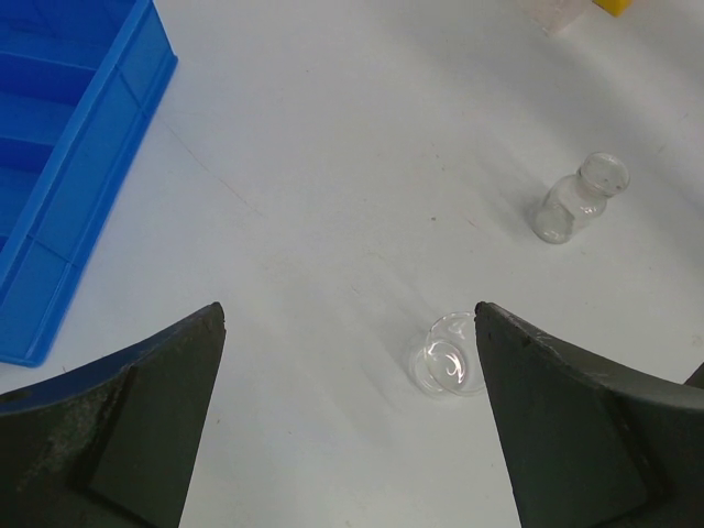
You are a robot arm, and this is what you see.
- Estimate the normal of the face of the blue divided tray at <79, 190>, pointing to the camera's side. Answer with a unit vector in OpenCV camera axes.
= [0.98, 0.21, 0.04]
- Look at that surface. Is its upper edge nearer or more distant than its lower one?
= nearer
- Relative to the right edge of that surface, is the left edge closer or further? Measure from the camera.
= closer
